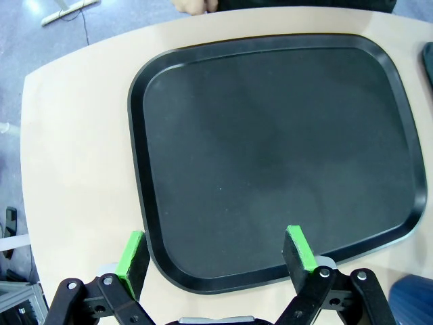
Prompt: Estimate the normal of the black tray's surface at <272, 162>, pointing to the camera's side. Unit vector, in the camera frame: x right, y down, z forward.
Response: x=-0.02, y=-0.12, z=-0.99

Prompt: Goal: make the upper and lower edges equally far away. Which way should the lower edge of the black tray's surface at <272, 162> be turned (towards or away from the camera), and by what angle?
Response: Turn it away from the camera by 7°.

